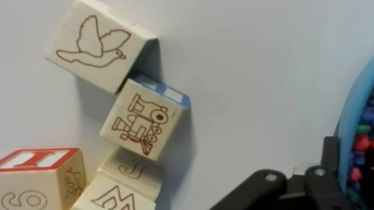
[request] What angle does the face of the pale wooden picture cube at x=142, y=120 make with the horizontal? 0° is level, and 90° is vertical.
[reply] 1 degree.
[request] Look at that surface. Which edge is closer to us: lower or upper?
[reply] Upper.
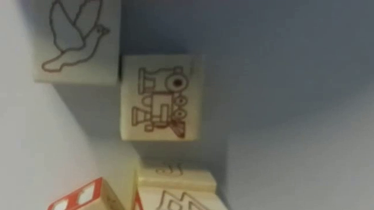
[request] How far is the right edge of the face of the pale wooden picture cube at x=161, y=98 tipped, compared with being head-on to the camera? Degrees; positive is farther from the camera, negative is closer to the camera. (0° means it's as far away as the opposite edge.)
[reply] 6
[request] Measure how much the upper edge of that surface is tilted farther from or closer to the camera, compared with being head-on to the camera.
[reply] 8 degrees closer.
